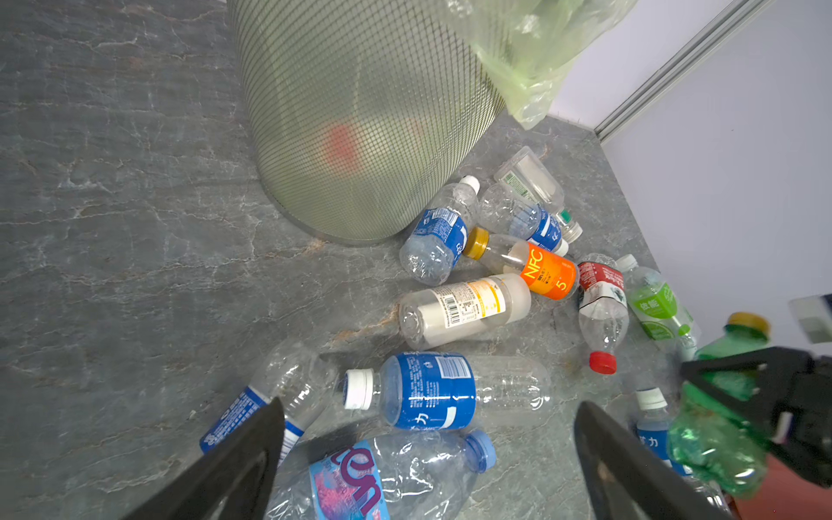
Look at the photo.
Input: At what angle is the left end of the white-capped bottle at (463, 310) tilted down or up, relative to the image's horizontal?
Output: Down by 16°.
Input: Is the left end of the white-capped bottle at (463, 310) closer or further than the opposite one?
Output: Closer.
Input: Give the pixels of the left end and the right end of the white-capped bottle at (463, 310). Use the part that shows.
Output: (400, 328) and (529, 291)
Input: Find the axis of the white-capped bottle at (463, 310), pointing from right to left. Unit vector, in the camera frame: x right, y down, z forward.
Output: [-0.90, 0.15, -0.41]
